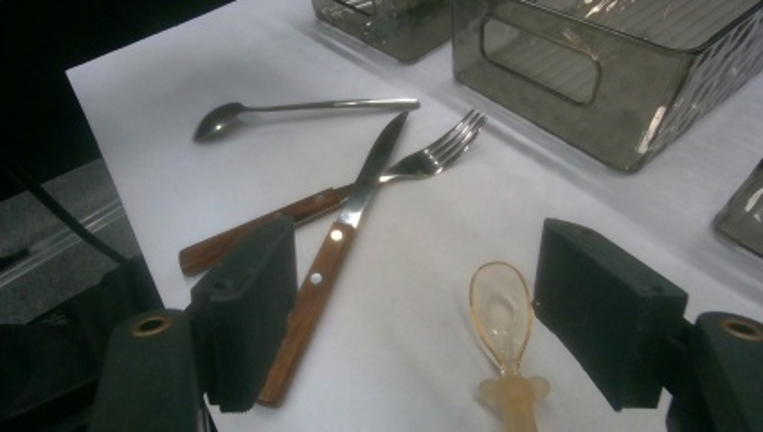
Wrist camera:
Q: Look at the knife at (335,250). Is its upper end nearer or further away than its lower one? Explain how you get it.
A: Ends: upper (399,109); lower (265,404)
Axis, lower to upper (right, down, forward): x=0.30, y=-0.76, z=0.58
Result: Further away
